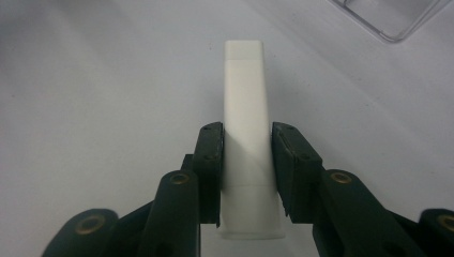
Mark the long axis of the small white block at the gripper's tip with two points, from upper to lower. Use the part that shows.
x=243, y=40 and x=250, y=239
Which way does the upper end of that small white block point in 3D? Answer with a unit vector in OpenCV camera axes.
[-0.02, -0.97, 0.24]
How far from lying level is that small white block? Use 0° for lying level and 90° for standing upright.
0 degrees
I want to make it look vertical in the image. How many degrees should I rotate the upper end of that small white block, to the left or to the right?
turn it 2 degrees right
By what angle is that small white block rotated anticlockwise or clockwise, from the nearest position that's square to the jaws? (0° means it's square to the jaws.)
1 degree anticlockwise
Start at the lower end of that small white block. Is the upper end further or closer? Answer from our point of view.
further
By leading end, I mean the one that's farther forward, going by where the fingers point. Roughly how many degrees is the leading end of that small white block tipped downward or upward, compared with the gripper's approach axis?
58 degrees up
